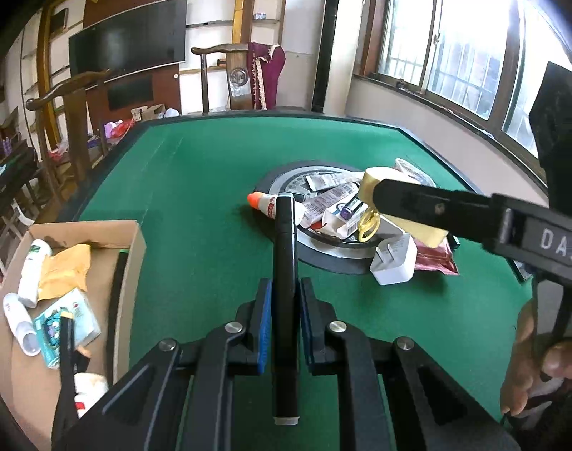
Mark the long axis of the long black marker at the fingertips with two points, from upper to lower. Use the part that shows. (285, 193) and (285, 425)
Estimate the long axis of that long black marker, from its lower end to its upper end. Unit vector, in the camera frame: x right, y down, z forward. x=0.00, y=-0.87, z=0.49
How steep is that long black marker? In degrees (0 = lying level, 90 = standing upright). 16°
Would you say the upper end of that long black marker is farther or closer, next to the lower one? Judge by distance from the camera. farther
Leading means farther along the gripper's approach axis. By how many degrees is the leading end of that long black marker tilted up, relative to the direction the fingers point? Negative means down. 45
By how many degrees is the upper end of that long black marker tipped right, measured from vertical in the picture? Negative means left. 0
